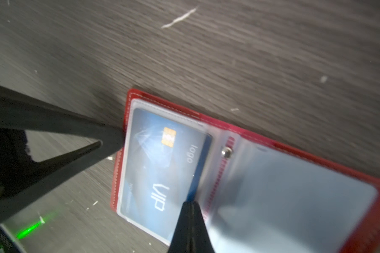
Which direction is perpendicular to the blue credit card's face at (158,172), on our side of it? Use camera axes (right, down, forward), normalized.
(-0.34, 0.16, -0.93)
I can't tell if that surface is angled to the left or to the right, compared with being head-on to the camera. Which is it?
To the left.
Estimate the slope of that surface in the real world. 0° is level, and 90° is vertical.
3 degrees.
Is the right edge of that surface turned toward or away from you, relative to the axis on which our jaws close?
Toward me.
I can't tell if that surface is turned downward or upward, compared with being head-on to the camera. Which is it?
Downward.
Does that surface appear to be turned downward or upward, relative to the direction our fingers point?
Upward.
